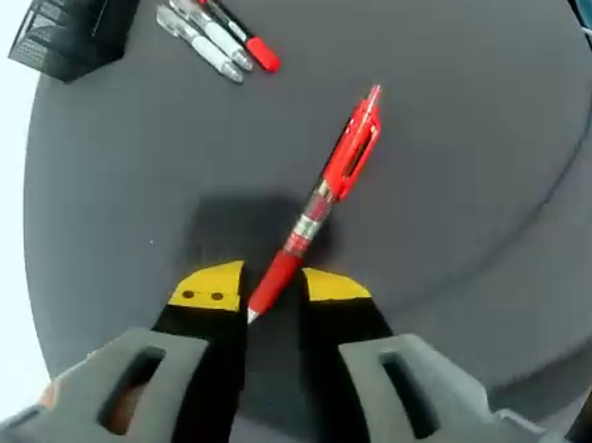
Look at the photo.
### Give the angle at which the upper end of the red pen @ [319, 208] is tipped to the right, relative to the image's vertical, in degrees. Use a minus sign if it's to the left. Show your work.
Ends: upper [383, 87]; lower [245, 321]
Result: 30

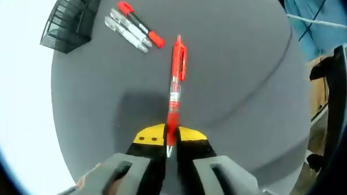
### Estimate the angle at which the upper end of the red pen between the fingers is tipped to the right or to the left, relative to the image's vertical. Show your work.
Ends: upper [180, 35]; lower [168, 157]
Result: 5° right

